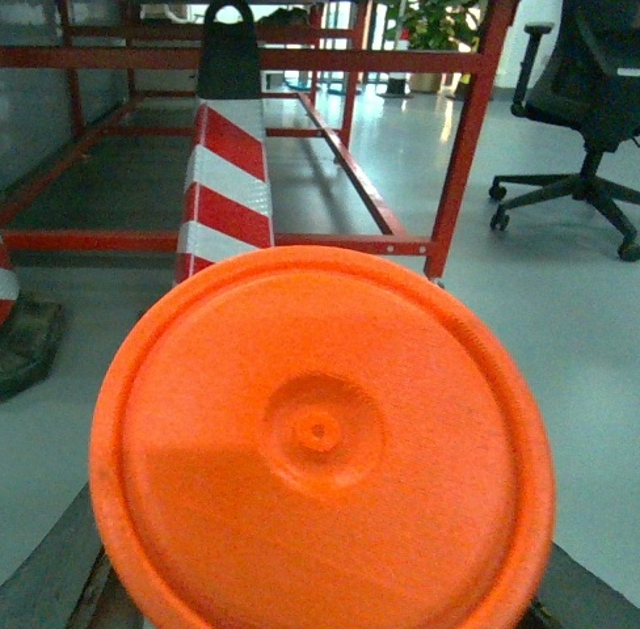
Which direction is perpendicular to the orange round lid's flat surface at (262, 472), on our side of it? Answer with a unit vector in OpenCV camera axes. x=0.17, y=-0.09, z=-0.98
